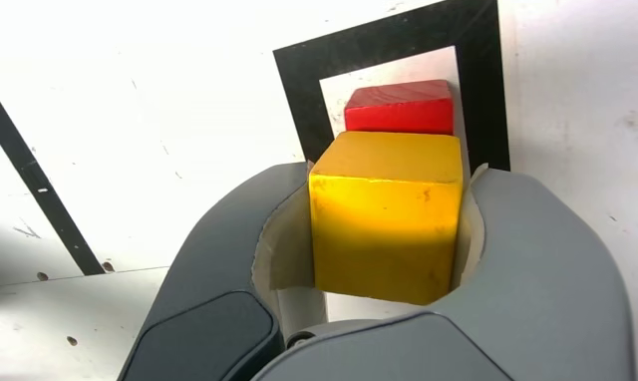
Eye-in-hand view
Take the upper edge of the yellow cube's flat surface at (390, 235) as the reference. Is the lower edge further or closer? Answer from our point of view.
Further

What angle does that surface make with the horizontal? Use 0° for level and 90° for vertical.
9°

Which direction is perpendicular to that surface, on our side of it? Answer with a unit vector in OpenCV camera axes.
[-0.26, 0.29, -0.92]

